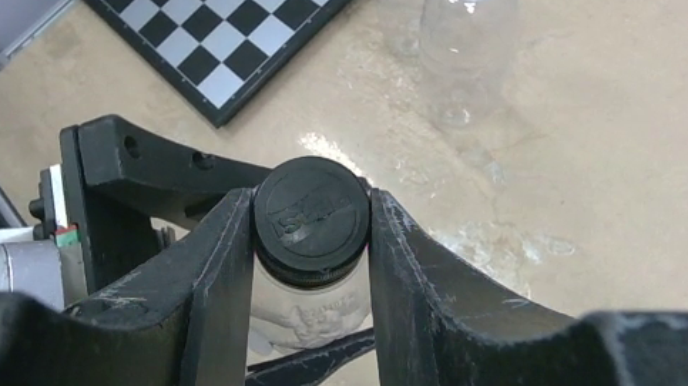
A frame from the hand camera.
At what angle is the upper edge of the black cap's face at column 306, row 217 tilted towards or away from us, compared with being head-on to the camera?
Away from us by 17°
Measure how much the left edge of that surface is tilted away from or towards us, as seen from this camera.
Towards us by 1°
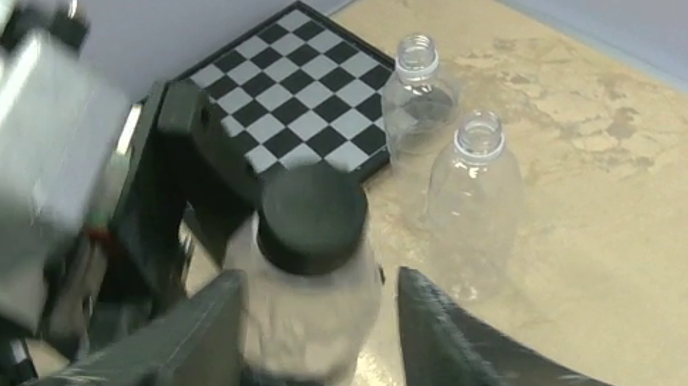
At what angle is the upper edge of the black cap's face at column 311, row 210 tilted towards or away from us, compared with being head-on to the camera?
Away from us by 32°
